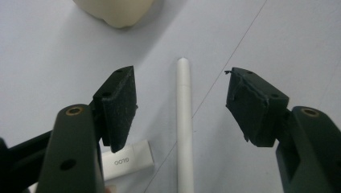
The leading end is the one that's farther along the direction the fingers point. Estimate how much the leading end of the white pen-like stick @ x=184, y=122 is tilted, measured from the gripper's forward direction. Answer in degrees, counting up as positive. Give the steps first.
Ends: upper x=182, y=58; lower x=186, y=192
Axis, lower to upper (right, down, forward): x=-0.02, y=-0.98, z=0.18
Fingers: x=0.00, y=-0.30, z=0.95
Result: 62
